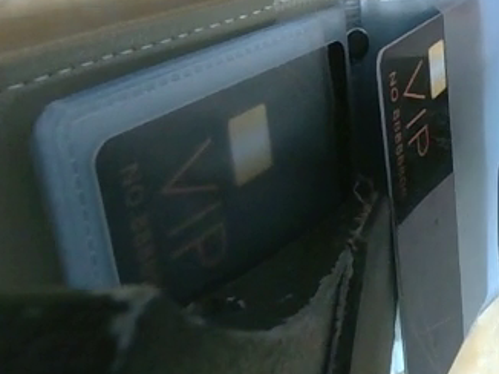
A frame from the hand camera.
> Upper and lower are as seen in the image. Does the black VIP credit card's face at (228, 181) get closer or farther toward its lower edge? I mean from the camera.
farther
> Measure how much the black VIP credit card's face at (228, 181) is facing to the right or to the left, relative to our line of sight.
44° right
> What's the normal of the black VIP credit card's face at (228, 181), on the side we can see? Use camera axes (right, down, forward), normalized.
[0.71, 0.15, -0.69]
